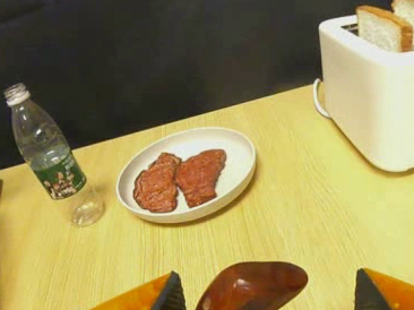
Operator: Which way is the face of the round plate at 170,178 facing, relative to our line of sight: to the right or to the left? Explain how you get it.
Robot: Normal (right, down, forward): x=-0.29, y=-0.78, z=-0.55
Result: to the left
